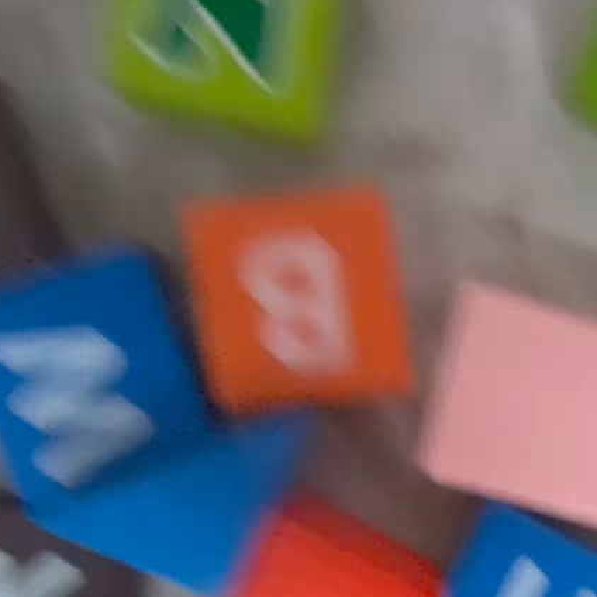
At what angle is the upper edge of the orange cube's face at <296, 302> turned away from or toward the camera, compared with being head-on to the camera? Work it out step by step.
Normal (right, down, forward): (-0.10, -0.02, -0.99)
Result: away by 1°
